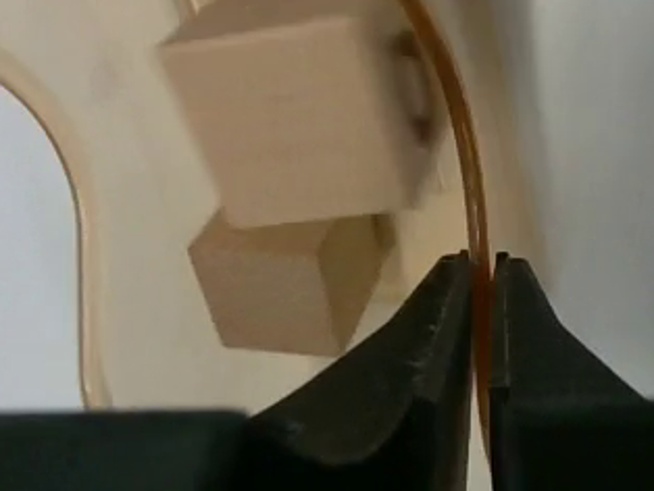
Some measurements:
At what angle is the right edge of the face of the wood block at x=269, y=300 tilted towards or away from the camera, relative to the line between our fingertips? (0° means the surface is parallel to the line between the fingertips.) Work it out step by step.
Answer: Normal (right, down, forward): (-0.39, 0.56, -0.73)
Line between the fingertips: (0.97, 0.00, -0.23)
Result: towards the camera by 12°
